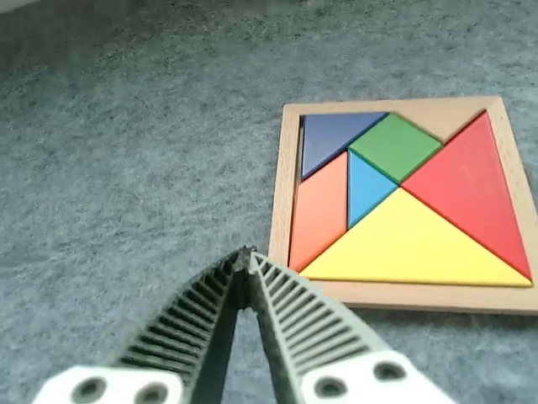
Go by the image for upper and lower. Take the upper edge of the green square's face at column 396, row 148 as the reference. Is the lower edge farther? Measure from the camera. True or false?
false
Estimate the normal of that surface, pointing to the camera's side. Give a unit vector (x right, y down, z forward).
(-0.17, -0.56, -0.81)
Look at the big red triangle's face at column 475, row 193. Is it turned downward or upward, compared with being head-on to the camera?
up
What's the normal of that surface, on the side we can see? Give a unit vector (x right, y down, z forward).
(-0.14, -0.53, -0.84)
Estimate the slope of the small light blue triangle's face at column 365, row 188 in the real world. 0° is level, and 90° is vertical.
2°
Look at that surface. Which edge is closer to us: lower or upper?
the lower edge
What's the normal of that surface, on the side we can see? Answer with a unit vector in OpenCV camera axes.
(-0.18, -0.53, -0.83)
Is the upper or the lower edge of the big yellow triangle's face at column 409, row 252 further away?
the upper edge
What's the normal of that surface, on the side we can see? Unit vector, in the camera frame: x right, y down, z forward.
(-0.17, -0.53, -0.83)
